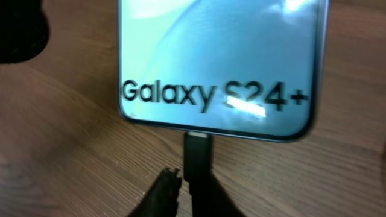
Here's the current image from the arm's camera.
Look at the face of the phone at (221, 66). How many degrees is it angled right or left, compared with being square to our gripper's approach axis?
25° left
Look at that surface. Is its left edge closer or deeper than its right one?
deeper
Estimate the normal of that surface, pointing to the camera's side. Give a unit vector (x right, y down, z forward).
[-0.41, 0.11, -0.91]
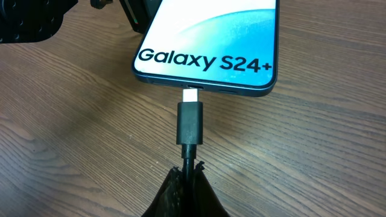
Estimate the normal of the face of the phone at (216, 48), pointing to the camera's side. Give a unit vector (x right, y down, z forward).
[-0.11, -0.41, -0.91]
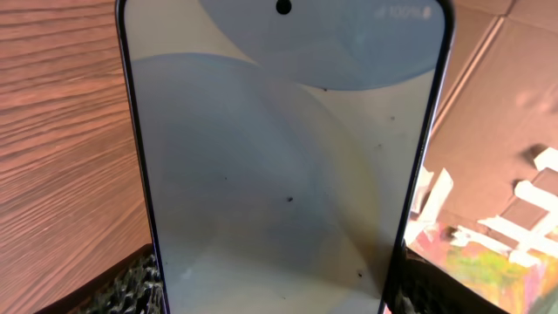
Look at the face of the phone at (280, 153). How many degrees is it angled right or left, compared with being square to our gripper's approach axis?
1° left
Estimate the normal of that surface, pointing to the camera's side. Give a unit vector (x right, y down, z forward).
[-0.02, 0.36, -0.93]
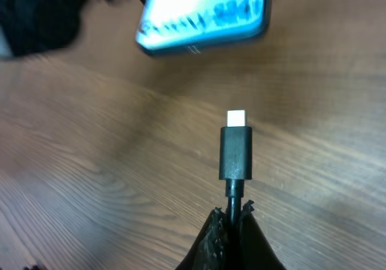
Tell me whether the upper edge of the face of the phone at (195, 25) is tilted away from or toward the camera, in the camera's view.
away
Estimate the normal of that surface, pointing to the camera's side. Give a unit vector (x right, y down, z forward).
[-0.48, -0.30, -0.83]
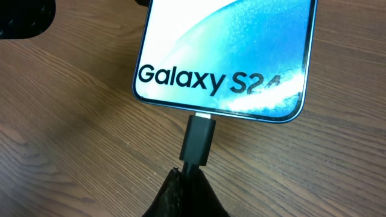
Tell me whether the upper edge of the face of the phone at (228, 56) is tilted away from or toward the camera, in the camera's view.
away
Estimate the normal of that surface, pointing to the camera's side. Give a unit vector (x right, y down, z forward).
[-0.29, -0.08, -0.95]
